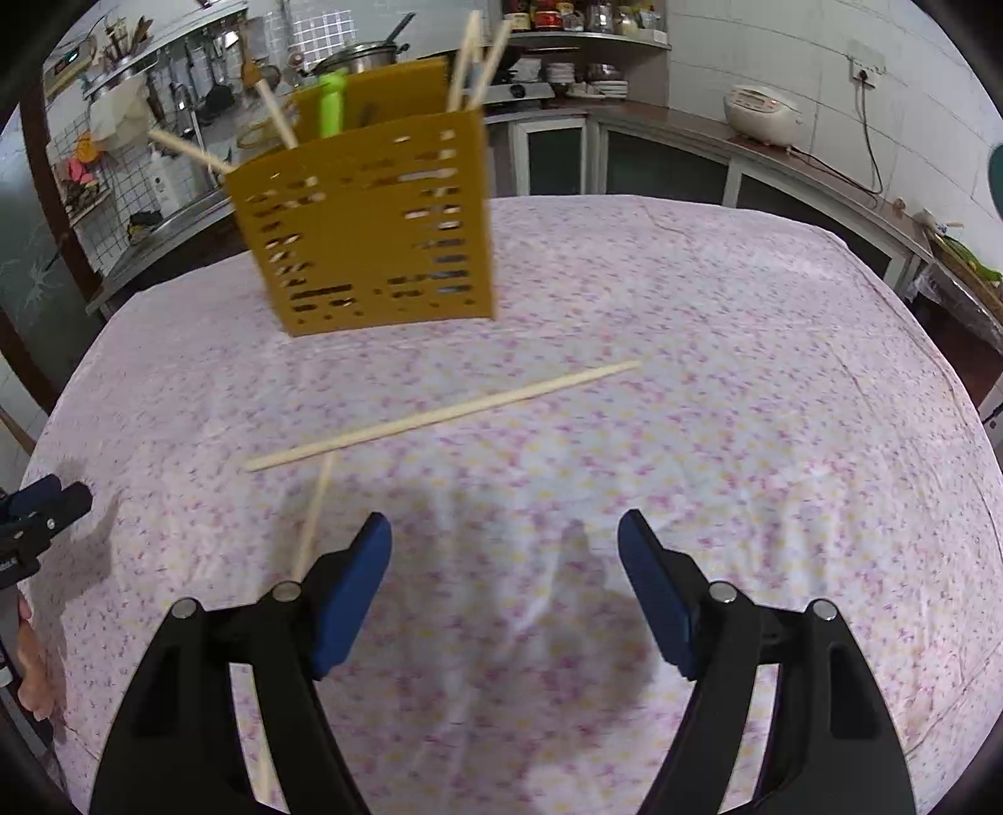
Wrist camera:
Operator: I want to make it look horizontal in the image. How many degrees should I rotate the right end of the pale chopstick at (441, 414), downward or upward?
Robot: Turn it down by 15 degrees.
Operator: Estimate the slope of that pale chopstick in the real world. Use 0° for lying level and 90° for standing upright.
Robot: 0 degrees.
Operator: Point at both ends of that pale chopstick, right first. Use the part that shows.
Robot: (640, 363) and (245, 468)
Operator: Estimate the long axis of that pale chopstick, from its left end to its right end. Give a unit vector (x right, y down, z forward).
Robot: x=0.96, y=-0.25, z=0.14
